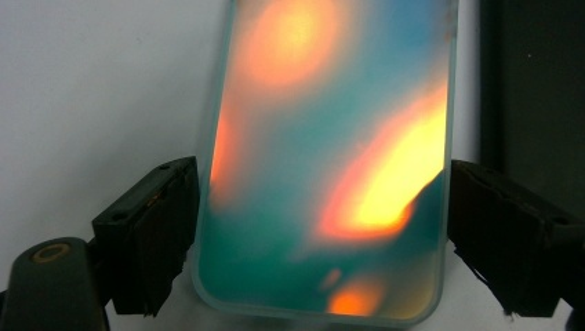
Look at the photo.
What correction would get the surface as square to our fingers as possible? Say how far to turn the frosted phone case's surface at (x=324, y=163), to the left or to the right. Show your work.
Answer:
Normal (right, down, forward): (-0.01, -0.11, -0.99)
Fingers: (0.00, -0.30, 0.95)
Result: 0 degrees
